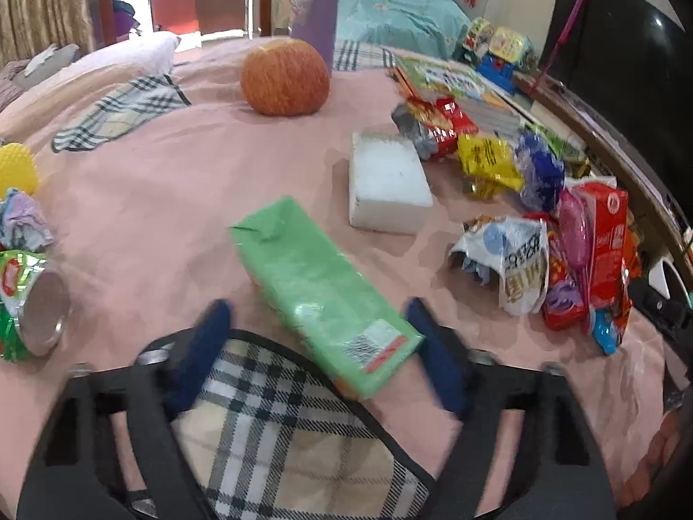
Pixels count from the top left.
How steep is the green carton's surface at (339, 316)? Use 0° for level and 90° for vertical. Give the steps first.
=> Normal (right, down, forward): x=0.14, y=-0.51, z=-0.85
Up: x=0.16, y=-0.55, z=-0.82
Result: 3 deg.
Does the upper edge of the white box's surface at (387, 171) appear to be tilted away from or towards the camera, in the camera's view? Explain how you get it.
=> Normal (right, down, forward): x=0.12, y=-0.54, z=-0.83
Result: Away.
